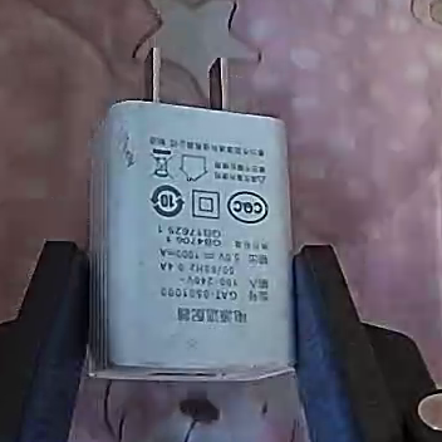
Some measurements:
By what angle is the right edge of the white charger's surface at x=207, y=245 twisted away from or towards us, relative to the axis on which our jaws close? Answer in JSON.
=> {"direction": "away", "degrees": 13}
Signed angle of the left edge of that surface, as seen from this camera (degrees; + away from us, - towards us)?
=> -16
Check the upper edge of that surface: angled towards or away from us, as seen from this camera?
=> away
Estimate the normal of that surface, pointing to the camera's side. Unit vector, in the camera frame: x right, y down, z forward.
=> [0.28, -0.25, -0.93]
